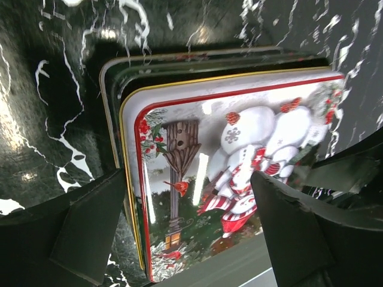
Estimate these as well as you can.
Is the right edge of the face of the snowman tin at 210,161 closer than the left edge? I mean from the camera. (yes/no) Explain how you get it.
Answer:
Normal (right, down, forward): (0.44, 0.50, -0.75)
Result: no
